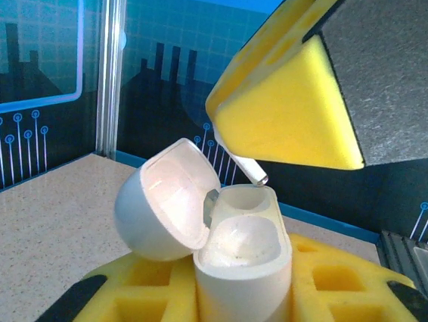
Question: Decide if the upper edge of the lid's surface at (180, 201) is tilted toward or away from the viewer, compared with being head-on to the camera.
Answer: Away.

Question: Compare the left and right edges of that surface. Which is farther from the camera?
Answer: Right.

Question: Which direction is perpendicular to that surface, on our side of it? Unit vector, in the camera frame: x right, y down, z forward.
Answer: [0.74, -0.62, -0.27]

